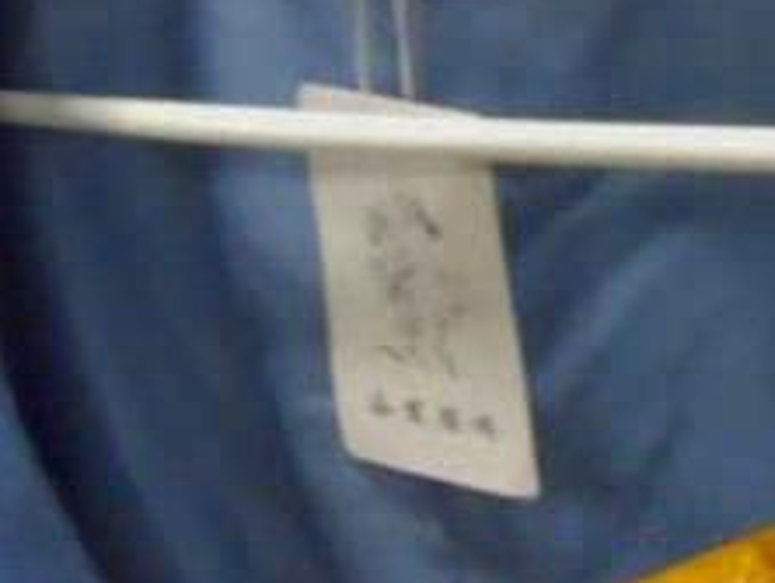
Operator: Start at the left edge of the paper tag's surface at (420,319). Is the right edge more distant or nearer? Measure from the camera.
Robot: Nearer
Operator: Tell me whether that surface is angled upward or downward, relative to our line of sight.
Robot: Down
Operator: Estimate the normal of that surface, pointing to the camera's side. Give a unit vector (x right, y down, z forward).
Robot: (-0.50, 0.42, -0.76)
